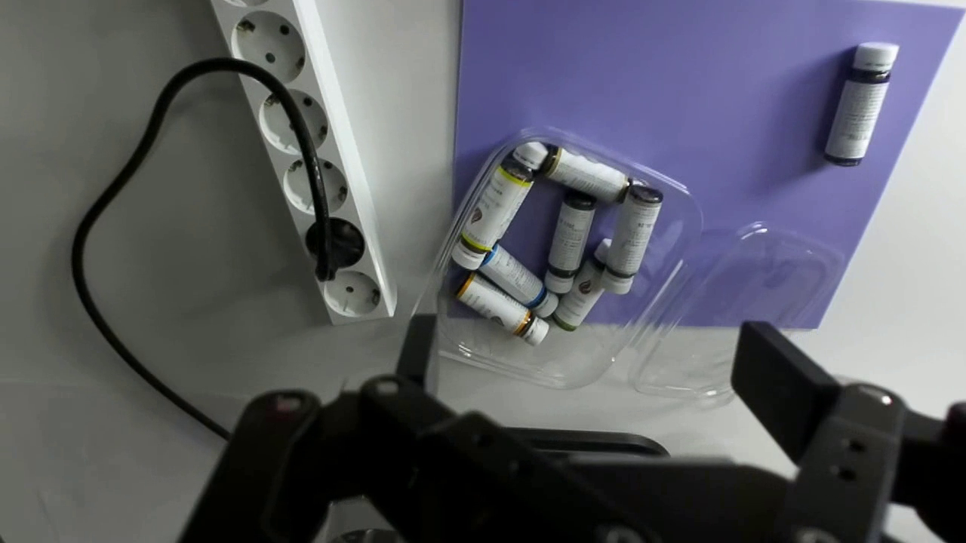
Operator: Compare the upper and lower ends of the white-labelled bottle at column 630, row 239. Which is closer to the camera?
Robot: The upper end
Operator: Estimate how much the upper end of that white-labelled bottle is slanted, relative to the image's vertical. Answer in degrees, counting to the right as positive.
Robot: 17
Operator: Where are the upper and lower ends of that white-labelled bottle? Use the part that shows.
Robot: column 647, row 185 and column 613, row 292
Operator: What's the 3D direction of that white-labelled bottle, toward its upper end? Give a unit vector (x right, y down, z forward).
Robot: x=0.15, y=-0.86, z=-0.49
